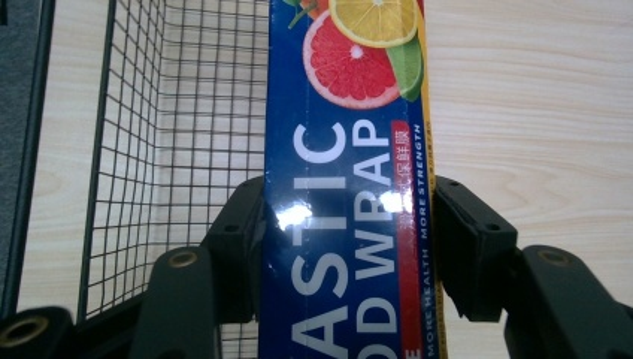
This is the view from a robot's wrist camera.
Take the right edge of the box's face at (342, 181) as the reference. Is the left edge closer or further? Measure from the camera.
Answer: Closer.
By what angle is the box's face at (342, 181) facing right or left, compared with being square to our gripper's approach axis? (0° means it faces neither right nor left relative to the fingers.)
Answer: 5 degrees right.
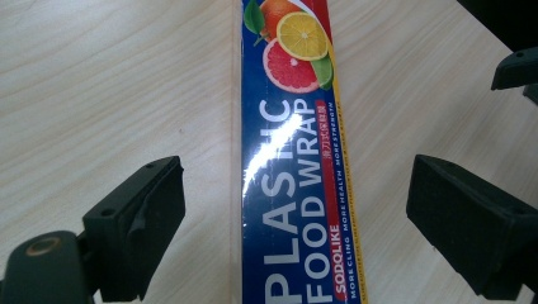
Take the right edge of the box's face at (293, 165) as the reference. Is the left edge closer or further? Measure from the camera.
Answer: Closer.
